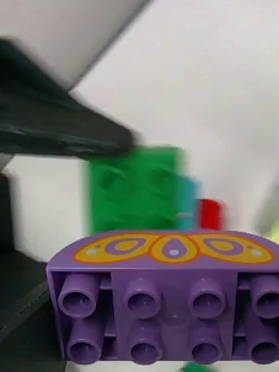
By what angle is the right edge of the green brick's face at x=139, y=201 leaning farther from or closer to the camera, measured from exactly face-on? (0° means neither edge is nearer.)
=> Closer by 5°
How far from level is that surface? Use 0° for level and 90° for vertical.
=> 48°
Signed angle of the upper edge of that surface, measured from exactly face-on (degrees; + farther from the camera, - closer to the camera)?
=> -12
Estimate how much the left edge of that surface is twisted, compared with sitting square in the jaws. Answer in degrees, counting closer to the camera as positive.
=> 2
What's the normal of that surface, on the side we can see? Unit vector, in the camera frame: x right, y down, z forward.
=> (-0.08, 0.17, -0.98)
